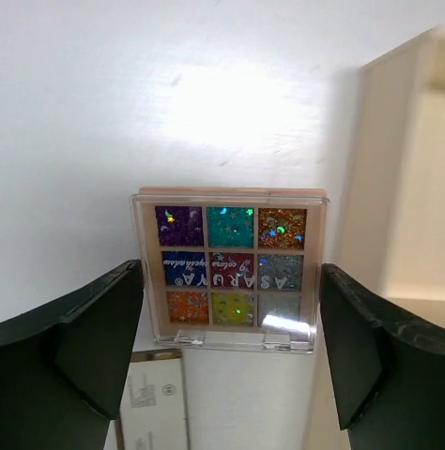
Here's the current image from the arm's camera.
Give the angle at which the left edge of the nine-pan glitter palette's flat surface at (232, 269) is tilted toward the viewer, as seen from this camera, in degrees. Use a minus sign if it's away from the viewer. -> -7
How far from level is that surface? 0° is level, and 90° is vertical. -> 19°
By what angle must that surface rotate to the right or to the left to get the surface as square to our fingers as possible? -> turn it 4° to the right
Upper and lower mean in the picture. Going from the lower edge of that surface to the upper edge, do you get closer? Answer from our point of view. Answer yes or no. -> yes
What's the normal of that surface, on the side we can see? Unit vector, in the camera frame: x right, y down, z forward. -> [-0.13, 0.43, -0.89]
